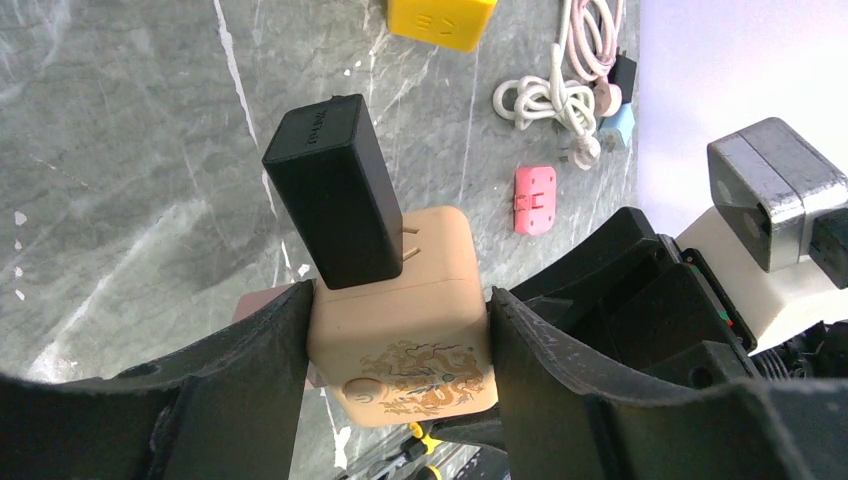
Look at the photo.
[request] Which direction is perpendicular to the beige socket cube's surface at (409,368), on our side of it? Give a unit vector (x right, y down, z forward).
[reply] x=0.03, y=0.53, z=-0.85
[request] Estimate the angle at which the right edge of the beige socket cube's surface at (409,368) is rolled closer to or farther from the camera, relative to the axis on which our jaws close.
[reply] farther by 2°
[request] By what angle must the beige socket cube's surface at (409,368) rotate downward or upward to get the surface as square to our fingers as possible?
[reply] turn it down by 18°
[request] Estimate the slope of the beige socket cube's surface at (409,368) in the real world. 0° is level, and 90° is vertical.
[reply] 49°
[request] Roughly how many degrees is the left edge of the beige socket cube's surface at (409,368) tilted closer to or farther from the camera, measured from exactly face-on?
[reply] 0°
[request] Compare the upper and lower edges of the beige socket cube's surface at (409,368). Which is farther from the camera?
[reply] lower
